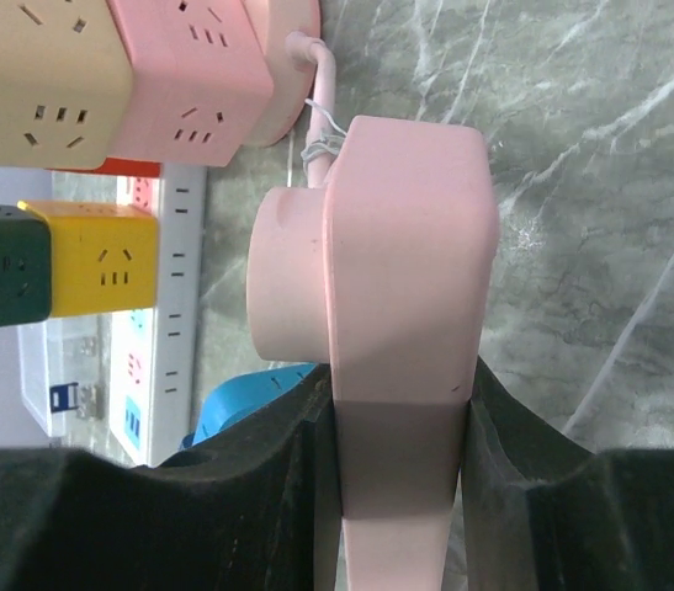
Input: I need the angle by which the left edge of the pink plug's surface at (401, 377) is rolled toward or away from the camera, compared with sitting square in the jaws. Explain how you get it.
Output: Normal (right, down, forward): [-0.15, 0.59, -0.79]
Line between the fingertips: [0.98, 0.00, -0.18]
Result: 0 degrees
